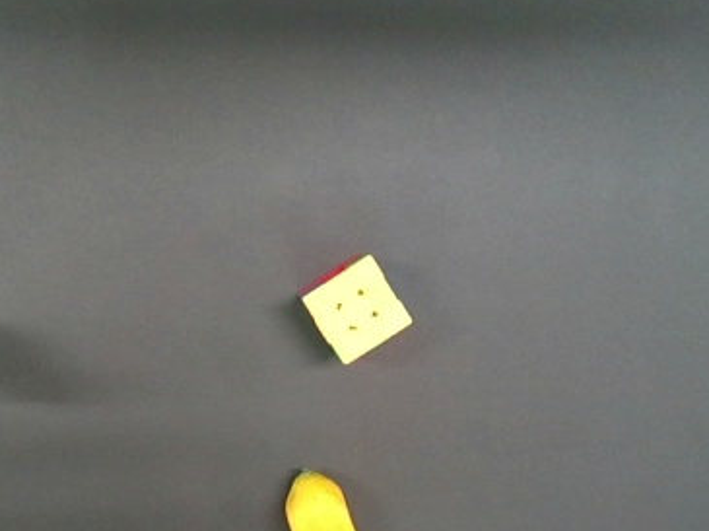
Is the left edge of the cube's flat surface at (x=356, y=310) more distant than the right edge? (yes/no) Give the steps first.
Normal (right, down, forward): (0.18, 0.07, -0.98)
Result: No
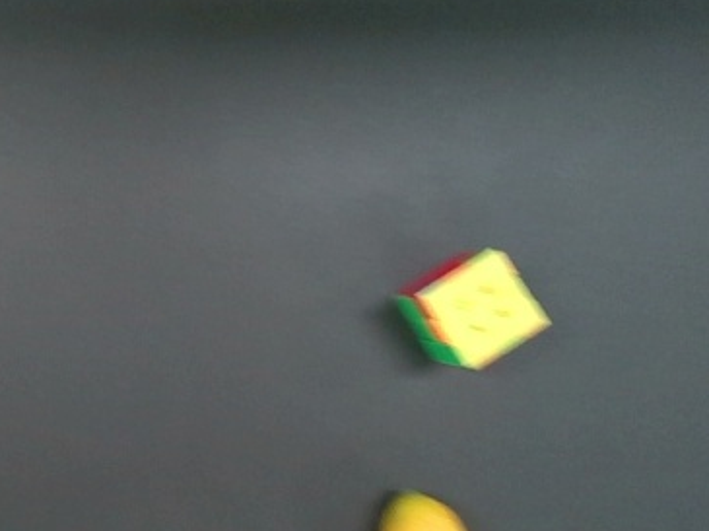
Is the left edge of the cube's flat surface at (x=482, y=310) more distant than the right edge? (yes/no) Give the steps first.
Normal (right, down, forward): (0.30, -0.04, -0.95)
Result: No
